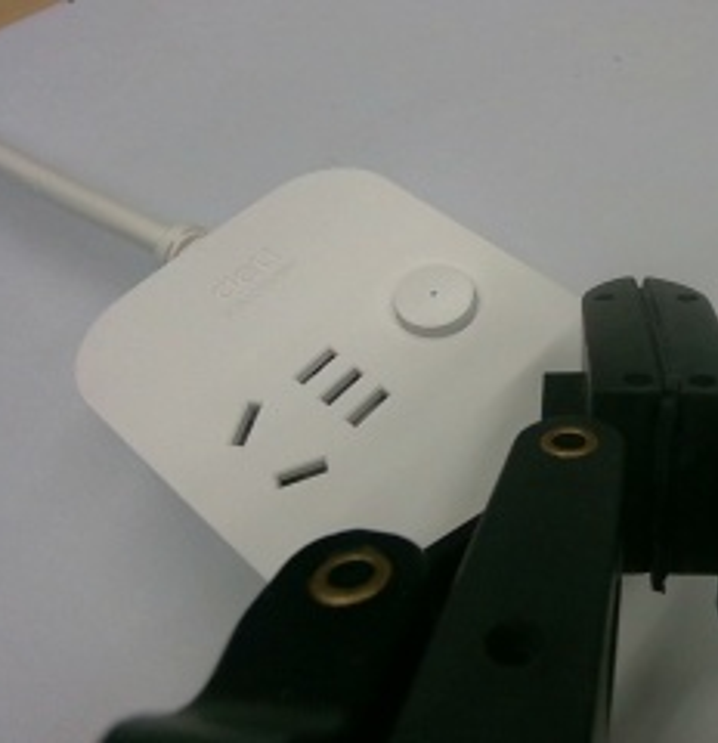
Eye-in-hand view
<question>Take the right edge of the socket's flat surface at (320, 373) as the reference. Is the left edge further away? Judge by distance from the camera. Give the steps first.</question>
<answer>Normal (right, down, forward): (-0.26, -0.52, -0.81)
Result: Yes.</answer>
